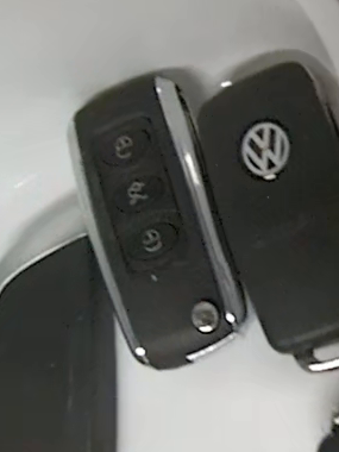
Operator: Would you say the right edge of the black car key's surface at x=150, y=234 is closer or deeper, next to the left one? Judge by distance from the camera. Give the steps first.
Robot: Normal (right, down, forward): x=-0.27, y=-0.09, z=-0.96
Result: closer
